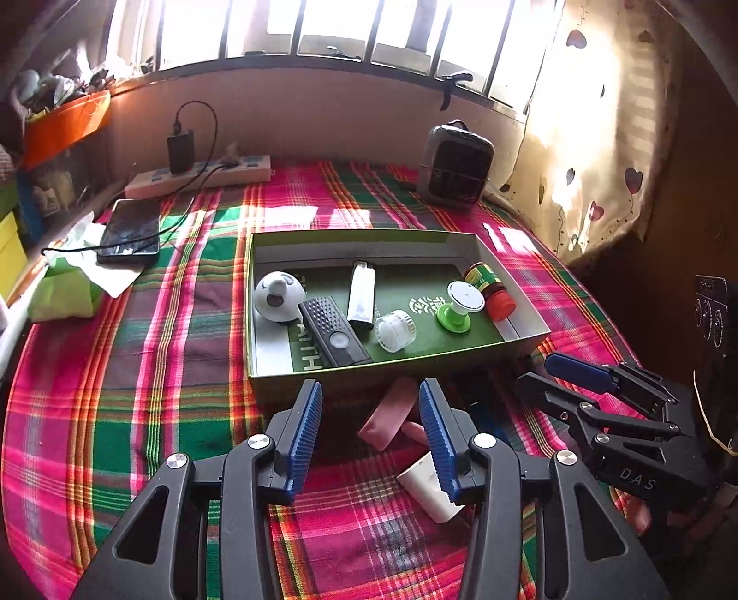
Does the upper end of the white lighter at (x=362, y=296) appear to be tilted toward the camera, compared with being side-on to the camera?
No

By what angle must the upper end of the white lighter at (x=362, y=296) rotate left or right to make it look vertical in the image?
Turn it left by 6 deg

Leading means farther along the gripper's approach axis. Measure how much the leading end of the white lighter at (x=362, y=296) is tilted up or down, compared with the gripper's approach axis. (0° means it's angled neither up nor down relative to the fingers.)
Up by 33 deg

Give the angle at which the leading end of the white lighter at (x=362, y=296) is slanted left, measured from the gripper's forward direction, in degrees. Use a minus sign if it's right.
-5

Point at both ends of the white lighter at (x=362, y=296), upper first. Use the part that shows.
(x=366, y=261) and (x=358, y=331)

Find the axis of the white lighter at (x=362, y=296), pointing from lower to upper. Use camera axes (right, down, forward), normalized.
x=0.06, y=-0.71, z=0.70

